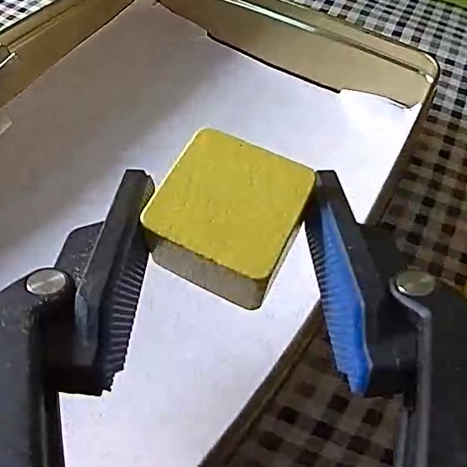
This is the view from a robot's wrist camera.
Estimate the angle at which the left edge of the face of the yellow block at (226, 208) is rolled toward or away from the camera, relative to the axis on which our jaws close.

Away from the camera by 1 degree

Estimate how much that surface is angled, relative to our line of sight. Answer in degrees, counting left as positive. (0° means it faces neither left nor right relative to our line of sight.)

1

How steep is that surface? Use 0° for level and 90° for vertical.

13 degrees

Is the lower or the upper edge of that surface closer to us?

The lower edge

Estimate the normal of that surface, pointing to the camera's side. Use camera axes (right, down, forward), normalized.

[0.00, -0.36, -0.93]

